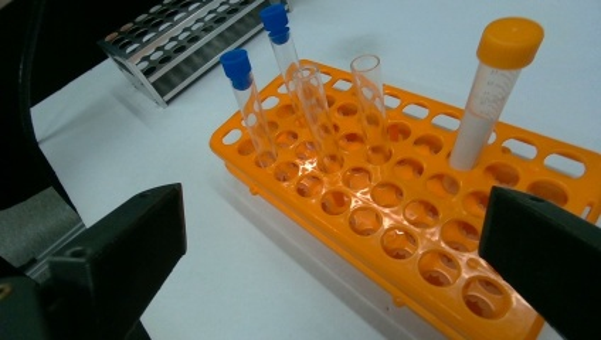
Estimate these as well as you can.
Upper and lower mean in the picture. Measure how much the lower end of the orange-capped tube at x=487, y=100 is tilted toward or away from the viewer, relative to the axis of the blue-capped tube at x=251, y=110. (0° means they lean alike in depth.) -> Away by 9 deg
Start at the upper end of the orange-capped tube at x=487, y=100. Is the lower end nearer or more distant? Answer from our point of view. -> More distant
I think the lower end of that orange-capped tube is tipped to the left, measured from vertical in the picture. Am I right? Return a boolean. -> True
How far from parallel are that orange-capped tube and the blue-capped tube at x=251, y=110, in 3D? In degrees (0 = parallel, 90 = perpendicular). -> 10 deg
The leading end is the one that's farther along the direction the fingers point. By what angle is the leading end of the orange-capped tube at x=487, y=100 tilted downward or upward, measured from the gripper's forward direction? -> Down by 51 deg
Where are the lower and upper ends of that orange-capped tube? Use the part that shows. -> x=459, y=169 and x=520, y=17
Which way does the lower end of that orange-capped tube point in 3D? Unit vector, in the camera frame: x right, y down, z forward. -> [0.19, 0.55, 0.81]
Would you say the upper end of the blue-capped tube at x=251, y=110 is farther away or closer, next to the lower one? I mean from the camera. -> Closer
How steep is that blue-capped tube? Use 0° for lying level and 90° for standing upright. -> 81 deg
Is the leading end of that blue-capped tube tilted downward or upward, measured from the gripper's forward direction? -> Down
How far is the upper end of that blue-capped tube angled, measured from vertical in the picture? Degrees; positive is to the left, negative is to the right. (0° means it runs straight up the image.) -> 19
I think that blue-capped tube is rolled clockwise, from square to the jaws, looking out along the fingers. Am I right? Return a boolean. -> False
